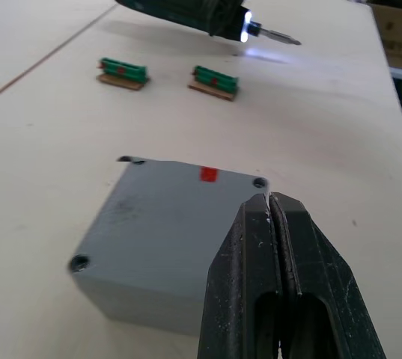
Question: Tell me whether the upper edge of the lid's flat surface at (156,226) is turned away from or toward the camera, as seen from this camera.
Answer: Away from the camera

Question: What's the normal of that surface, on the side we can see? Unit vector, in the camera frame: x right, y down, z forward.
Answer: [-0.01, -0.66, -0.75]

